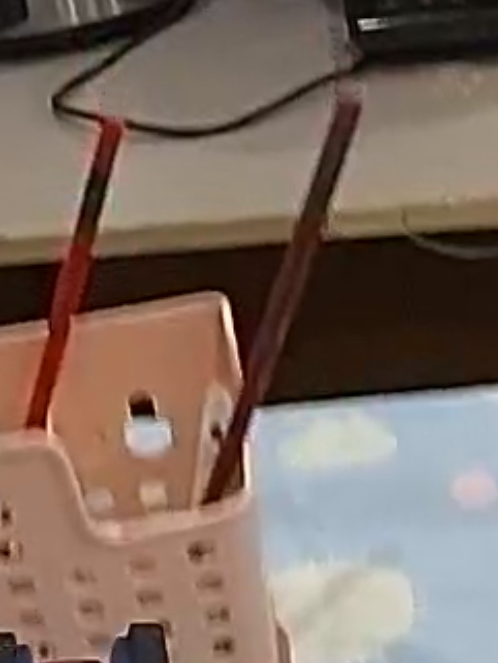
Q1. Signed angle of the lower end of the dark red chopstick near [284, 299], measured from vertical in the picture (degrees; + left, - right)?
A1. 19

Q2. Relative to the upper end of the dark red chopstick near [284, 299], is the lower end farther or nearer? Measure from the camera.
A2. Farther

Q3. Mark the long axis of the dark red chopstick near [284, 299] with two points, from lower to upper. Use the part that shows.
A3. [212, 509] and [354, 89]

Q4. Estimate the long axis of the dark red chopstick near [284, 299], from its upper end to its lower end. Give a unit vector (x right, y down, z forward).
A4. x=-0.32, y=0.93, z=0.19

